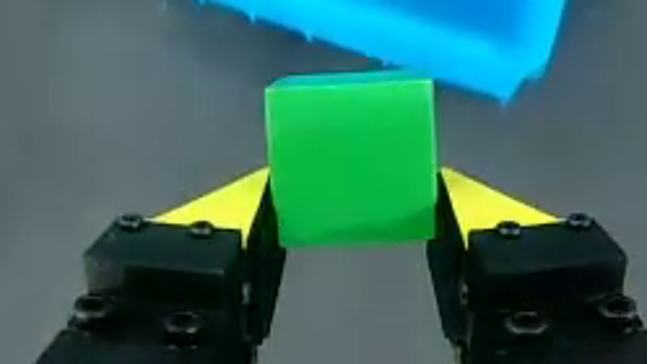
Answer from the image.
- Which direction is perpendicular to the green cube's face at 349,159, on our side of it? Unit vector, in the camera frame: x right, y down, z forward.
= x=0.03, y=0.26, z=-0.96
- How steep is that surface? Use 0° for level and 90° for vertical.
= 23°
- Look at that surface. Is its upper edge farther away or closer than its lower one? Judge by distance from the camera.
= closer
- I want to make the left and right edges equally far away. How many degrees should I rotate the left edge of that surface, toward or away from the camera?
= turn it away from the camera by 4°
